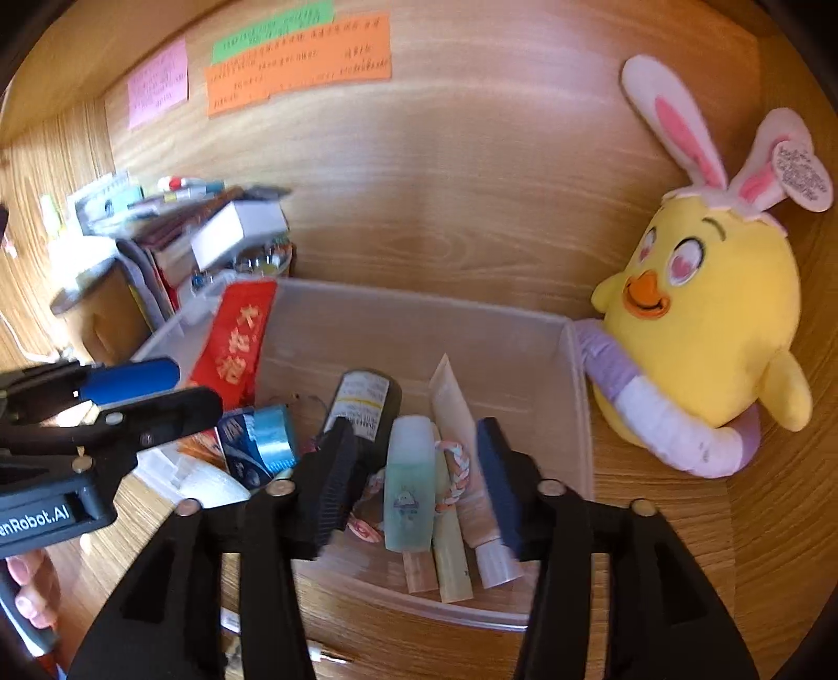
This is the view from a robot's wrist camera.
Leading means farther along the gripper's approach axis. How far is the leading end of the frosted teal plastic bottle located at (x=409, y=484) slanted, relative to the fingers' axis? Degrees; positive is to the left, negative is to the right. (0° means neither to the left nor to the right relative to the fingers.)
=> -3
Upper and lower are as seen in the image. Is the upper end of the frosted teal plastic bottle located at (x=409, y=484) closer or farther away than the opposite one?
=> farther away
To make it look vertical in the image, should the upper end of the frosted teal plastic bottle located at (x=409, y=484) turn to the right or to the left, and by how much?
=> turn it 3 deg left
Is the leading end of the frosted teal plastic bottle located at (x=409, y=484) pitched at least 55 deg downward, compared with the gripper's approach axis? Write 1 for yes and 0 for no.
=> 0
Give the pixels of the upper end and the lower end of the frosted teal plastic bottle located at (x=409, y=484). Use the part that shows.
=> (x=412, y=415) and (x=405, y=552)
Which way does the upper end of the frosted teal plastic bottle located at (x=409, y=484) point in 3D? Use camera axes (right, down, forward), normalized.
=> x=0.03, y=-0.74, z=0.67
